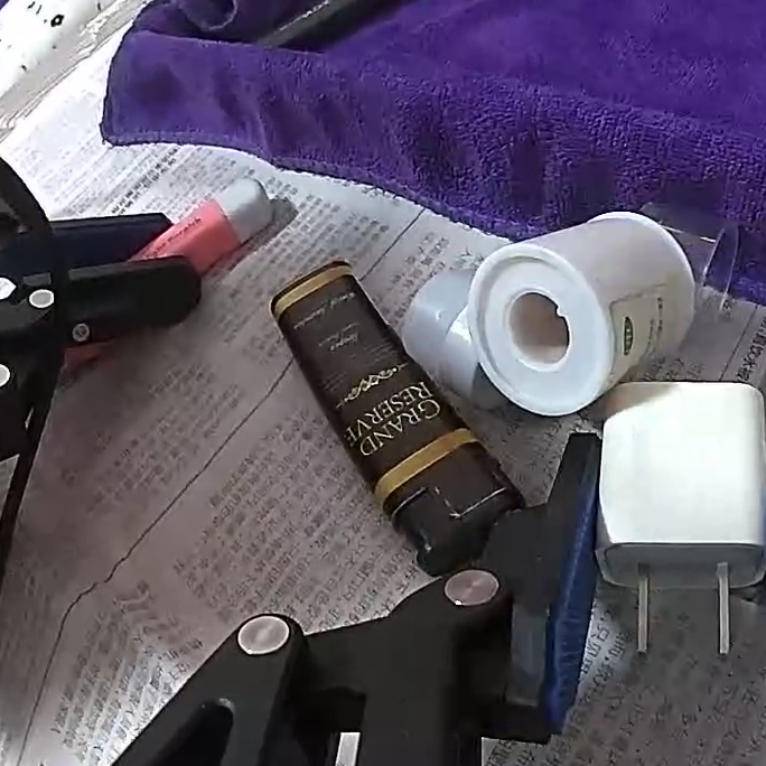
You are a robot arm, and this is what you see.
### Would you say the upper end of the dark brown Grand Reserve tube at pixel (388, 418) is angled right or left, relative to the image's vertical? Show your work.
Ends: upper (305, 275); lower (481, 554)
Result: Left

